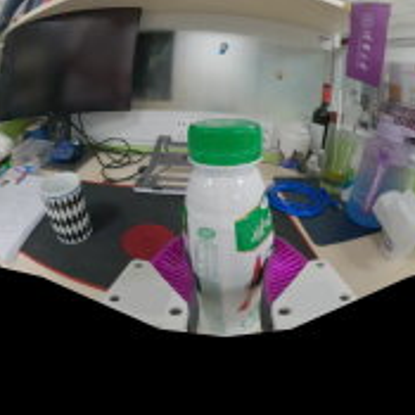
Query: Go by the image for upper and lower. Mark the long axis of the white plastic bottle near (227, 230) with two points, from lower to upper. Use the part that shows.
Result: (233, 335) and (221, 119)
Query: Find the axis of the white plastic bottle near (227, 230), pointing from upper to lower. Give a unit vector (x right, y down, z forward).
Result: [0.07, 0.92, 0.40]
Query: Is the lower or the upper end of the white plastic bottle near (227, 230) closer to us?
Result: Upper.
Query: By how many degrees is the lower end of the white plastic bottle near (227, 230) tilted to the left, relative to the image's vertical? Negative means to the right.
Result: -3
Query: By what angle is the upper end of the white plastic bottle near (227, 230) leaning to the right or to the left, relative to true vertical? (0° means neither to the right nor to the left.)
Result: Left by 9 deg.
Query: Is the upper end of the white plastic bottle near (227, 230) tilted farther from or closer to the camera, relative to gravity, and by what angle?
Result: Farther by 10 deg.
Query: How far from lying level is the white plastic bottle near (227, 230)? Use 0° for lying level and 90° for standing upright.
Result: 77 deg.
